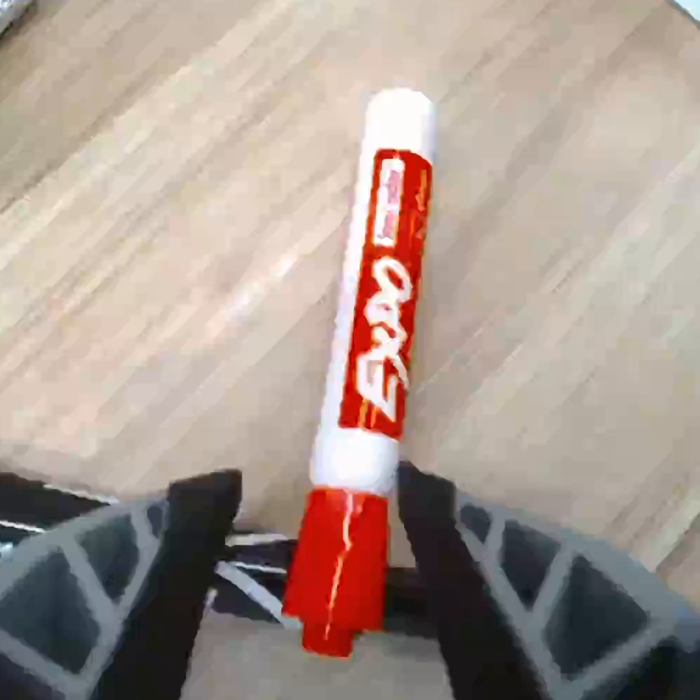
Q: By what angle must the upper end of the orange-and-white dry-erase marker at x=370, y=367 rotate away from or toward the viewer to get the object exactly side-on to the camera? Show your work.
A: Ends: upper x=406, y=89; lower x=329, y=655
Axis, lower to upper (right, down, forward): [0.14, -0.90, 0.40]
Result: turn it toward the viewer by 27 degrees
